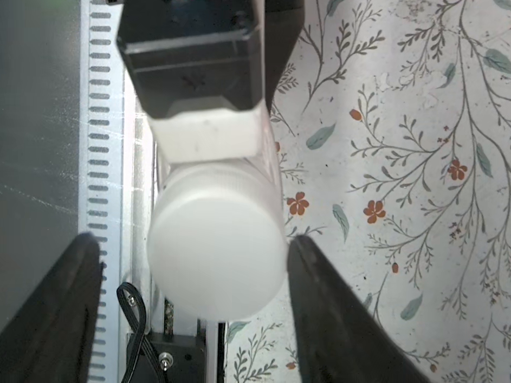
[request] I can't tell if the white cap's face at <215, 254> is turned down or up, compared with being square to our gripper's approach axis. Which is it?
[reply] Up.
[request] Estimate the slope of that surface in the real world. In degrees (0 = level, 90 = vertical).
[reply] 8°.
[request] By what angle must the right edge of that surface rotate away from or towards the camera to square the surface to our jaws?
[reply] Turn it 6° away from the camera.
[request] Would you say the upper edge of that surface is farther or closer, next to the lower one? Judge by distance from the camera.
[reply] Closer.
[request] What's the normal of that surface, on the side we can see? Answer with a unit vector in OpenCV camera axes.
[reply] [0.05, 0.50, -0.87]
